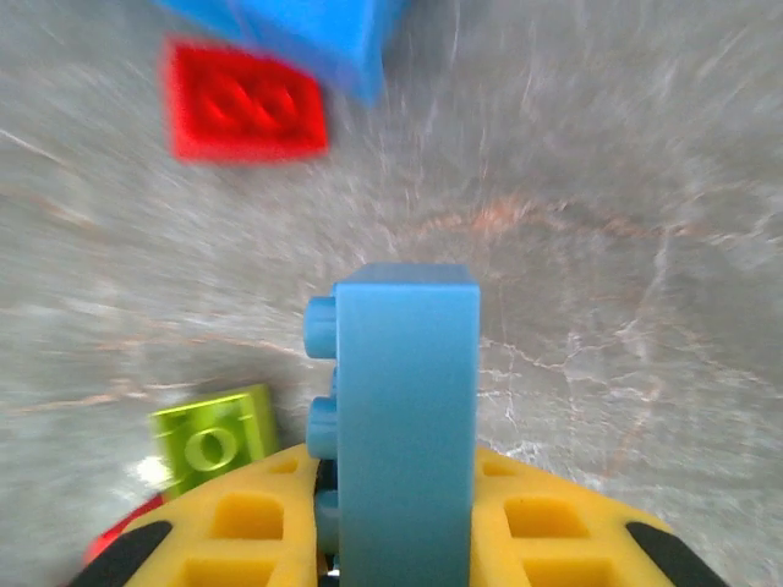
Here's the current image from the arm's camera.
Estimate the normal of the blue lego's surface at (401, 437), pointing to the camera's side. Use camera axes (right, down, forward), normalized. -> x=-0.07, y=0.12, z=-0.99
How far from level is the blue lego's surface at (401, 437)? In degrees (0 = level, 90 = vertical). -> 8°.
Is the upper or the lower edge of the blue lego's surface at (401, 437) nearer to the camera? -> The upper edge.
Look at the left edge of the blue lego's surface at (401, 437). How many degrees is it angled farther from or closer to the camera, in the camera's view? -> Farther from the camera by 3°.
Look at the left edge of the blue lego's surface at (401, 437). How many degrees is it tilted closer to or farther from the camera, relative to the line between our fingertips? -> Farther from the camera by 4°.
